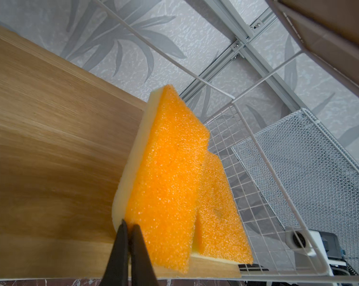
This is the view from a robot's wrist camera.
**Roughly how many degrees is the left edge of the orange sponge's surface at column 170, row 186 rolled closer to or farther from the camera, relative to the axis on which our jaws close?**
Closer to the camera by 36°.

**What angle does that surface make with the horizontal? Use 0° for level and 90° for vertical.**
23°.

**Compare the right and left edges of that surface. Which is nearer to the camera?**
The left edge.

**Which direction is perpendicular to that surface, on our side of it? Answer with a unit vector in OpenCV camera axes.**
[0.80, -0.14, -0.58]

